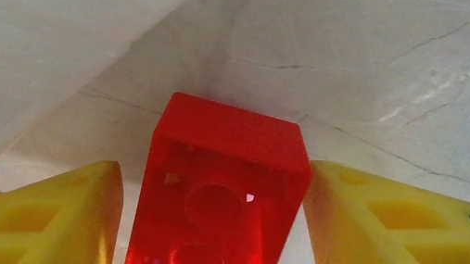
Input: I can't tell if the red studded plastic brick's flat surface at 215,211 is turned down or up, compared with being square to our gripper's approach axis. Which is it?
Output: Up
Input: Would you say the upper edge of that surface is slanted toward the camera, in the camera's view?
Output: Yes
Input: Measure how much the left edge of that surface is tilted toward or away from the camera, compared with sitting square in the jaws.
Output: Away by 7 degrees
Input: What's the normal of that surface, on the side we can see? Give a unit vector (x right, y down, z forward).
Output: (-0.06, 0.50, -0.87)
